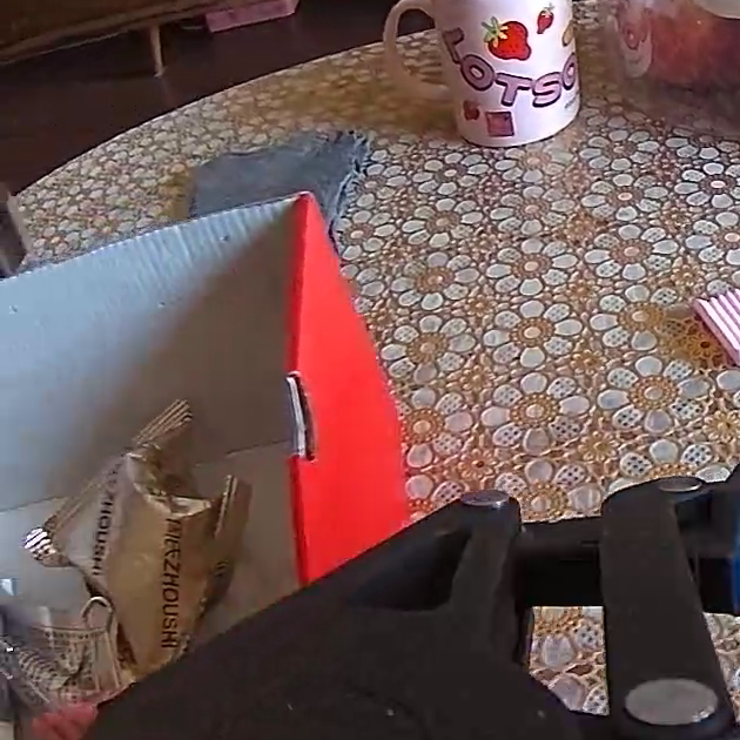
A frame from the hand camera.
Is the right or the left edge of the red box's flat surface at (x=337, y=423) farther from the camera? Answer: Right
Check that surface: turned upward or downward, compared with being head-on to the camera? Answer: Up
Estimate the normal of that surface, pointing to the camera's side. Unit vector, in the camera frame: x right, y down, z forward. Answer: [0.95, -0.25, -0.20]
